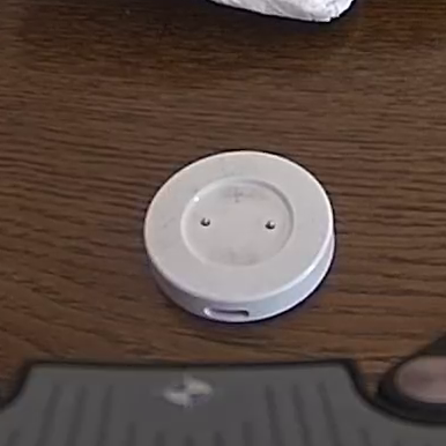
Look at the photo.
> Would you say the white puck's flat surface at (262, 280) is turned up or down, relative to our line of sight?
Up
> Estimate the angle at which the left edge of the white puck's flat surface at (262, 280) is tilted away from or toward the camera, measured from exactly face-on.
5° away
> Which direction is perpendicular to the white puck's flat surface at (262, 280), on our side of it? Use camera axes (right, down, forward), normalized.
[-0.11, -0.56, -0.82]
